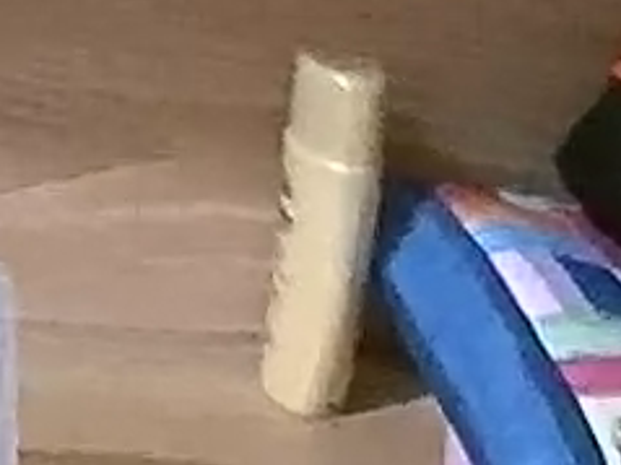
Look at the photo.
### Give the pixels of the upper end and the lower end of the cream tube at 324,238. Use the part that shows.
340,55 and 302,419

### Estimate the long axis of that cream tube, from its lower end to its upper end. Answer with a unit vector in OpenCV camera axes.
(0.12, -0.94, -0.33)

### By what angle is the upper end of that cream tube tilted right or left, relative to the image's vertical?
Right by 6°

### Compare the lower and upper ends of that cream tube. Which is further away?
Lower

